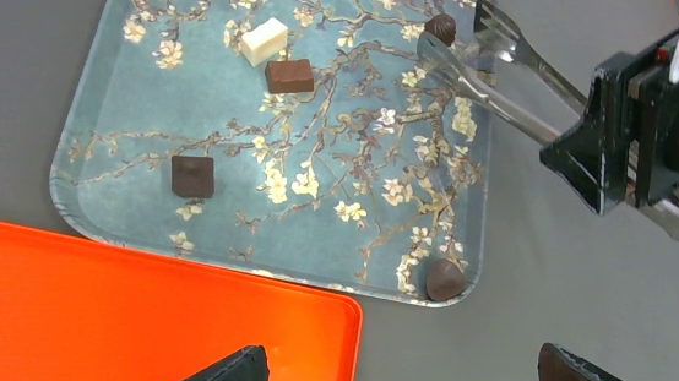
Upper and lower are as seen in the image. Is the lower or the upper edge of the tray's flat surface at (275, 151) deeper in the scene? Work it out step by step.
Normal (right, down, forward): x=0.21, y=-0.40, z=-0.89
Result: Upper

